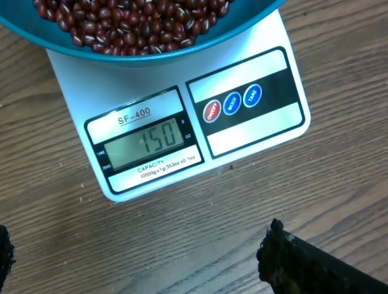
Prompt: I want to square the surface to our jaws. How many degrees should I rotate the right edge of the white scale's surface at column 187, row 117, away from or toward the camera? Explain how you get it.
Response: Normal (right, down, forward): x=0.19, y=0.12, z=-0.97
Line between the fingertips: x=0.98, y=0.01, z=0.19
Result: 0°

